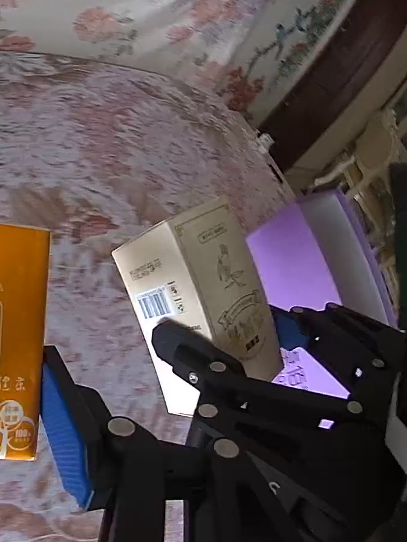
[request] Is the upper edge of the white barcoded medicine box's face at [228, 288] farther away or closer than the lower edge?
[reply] Farther away
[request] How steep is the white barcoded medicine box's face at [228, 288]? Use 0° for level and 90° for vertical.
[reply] 12 deg
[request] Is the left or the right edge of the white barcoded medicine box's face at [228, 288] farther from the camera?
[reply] The right edge
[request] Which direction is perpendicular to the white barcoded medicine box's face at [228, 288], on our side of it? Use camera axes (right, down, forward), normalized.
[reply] (0.67, -0.24, -0.70)
